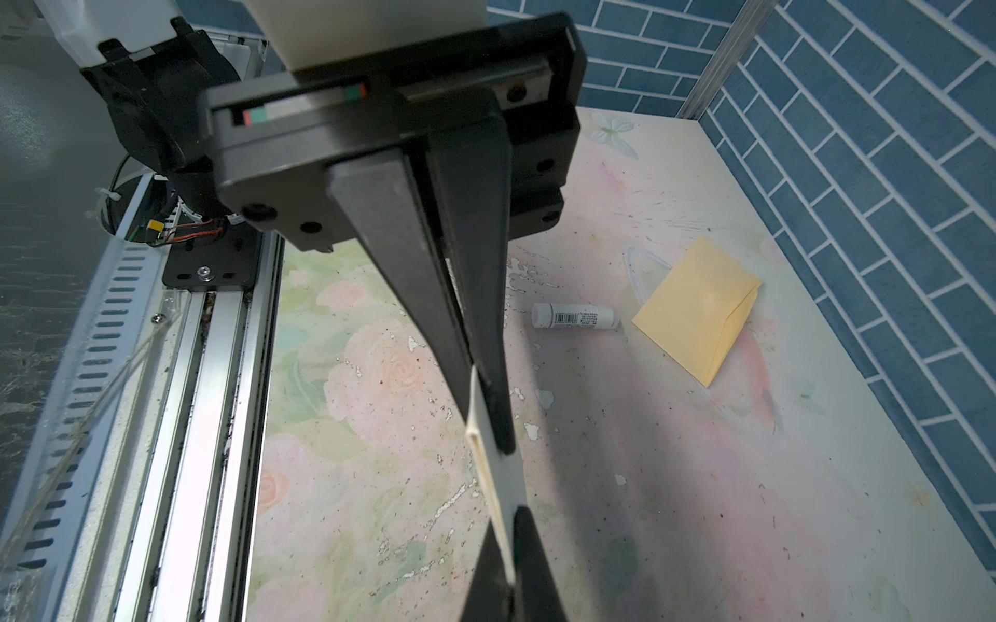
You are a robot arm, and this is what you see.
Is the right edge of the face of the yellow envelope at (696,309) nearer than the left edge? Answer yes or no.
no
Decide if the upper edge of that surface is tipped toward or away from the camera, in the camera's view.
away from the camera
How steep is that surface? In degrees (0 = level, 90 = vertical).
0°
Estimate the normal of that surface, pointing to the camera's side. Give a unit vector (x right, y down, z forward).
(0.20, -0.51, -0.83)
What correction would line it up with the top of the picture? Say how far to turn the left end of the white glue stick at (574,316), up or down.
turn it down by 1°
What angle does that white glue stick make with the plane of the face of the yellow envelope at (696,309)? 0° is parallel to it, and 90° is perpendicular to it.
1°
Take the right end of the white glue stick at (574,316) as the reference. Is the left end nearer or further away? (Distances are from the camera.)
nearer
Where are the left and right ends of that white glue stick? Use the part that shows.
(531,315) and (618,317)
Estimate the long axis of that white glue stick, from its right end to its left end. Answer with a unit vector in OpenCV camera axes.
(-0.98, -0.02, -0.21)
